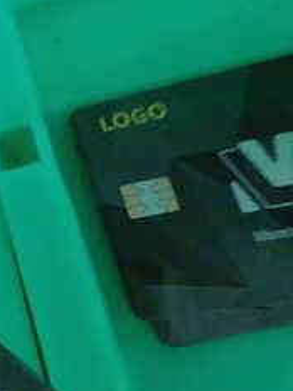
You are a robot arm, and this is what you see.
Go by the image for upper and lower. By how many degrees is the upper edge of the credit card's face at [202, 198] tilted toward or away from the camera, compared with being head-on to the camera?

7 deg away

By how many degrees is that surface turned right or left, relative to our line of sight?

7 deg right

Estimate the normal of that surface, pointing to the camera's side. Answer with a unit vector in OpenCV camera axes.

[0.06, -0.11, -0.99]

